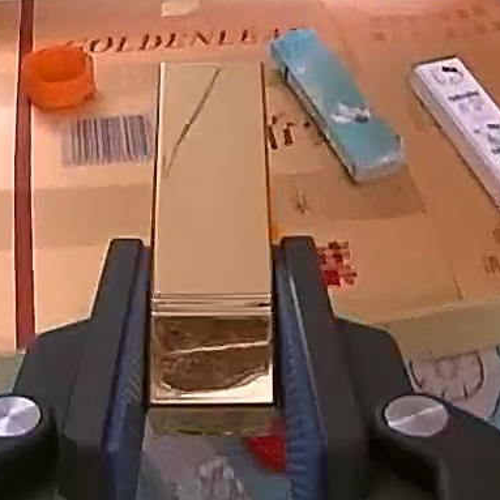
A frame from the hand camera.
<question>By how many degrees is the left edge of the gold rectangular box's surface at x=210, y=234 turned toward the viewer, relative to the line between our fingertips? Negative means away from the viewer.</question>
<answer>-4</answer>
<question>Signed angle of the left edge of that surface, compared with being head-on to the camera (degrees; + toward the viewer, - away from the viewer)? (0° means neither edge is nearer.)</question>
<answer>-4</answer>
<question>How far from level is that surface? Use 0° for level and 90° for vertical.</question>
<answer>19 degrees</answer>
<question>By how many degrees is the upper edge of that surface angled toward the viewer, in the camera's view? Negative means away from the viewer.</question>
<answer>-23</answer>
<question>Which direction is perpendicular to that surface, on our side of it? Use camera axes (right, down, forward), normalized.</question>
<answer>x=-0.02, y=-0.37, z=-0.93</answer>
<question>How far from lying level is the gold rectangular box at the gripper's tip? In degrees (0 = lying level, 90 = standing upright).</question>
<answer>17 degrees</answer>
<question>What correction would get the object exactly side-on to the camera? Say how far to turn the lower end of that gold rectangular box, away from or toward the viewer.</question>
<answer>turn it away from the viewer by 24 degrees</answer>
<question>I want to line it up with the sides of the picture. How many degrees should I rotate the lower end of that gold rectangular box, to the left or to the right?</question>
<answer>0 degrees</answer>
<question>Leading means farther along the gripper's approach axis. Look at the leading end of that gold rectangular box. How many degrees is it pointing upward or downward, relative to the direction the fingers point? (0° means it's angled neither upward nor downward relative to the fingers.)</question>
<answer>upward by 39 degrees</answer>
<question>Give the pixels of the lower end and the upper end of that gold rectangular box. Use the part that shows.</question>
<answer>x=210, y=433 and x=209, y=59</answer>
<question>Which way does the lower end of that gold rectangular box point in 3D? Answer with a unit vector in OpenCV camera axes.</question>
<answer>x=0.03, y=0.93, z=-0.38</answer>
